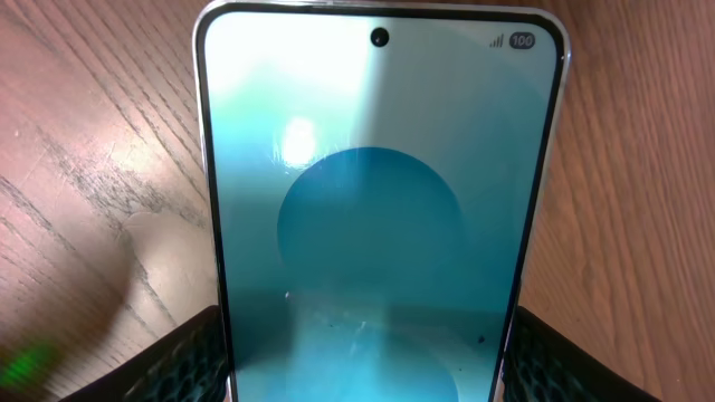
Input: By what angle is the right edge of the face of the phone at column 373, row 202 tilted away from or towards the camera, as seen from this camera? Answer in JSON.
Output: {"direction": "towards", "degrees": 1}
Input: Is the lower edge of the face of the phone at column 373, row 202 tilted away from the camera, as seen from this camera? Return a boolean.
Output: true
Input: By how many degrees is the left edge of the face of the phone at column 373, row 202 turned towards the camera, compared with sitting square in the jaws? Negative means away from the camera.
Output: -3
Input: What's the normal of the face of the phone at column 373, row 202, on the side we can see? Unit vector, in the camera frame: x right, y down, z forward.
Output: [-0.05, 0.29, -0.95]
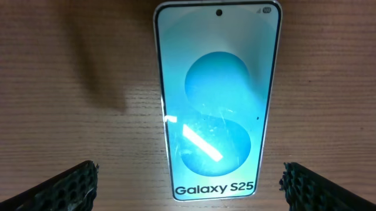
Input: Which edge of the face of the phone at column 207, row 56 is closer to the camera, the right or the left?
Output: left
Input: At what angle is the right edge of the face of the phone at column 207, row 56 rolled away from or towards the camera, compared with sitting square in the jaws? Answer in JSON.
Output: {"direction": "away", "degrees": 5}
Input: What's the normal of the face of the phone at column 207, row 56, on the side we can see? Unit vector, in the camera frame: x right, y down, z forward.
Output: [0.08, 0.38, -0.92]
